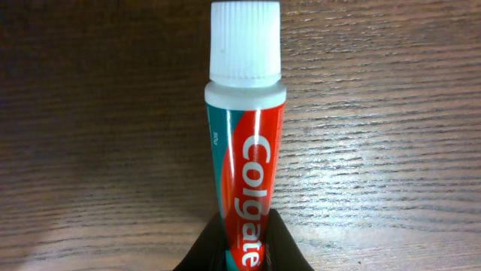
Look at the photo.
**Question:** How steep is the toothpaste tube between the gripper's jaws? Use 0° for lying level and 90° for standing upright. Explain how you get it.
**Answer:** Ends: upper (247, 1); lower (243, 270)
Axis, lower to upper (right, down, forward): x=0.01, y=-0.95, z=-0.30
Up: x=0.07, y=0.38, z=-0.92
Result: 5°

